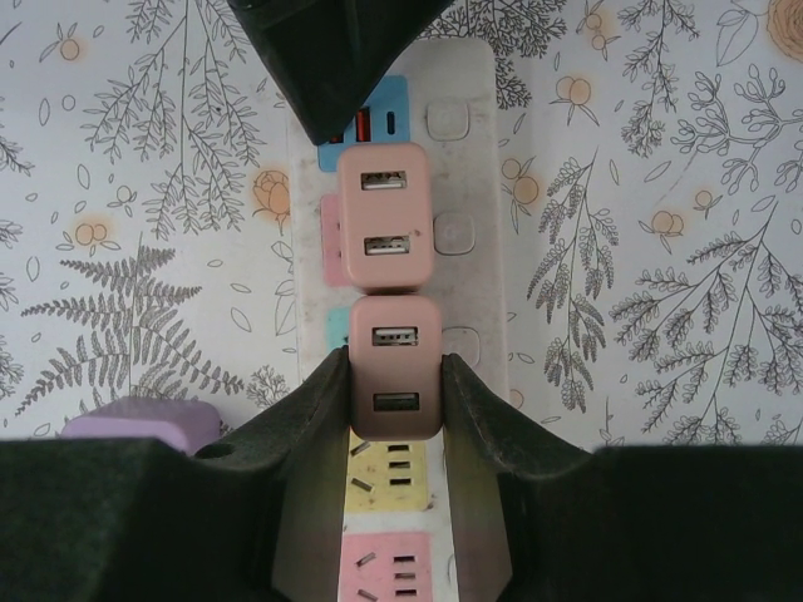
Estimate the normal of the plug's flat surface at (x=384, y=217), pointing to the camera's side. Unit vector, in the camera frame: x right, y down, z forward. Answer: [-0.06, -0.02, -1.00]
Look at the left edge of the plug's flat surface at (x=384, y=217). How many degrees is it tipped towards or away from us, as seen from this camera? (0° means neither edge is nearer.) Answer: Away by 5°.
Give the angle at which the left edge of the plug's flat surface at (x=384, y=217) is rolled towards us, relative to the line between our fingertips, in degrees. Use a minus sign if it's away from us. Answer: -3
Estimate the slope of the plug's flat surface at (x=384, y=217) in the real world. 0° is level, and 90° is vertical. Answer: 4°.
